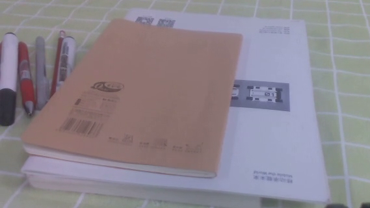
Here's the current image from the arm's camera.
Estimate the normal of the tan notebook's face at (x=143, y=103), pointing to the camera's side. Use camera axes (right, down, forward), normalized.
x=0.03, y=-0.81, z=-0.59

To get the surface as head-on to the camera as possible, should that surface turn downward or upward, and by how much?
Turn it downward by 54°

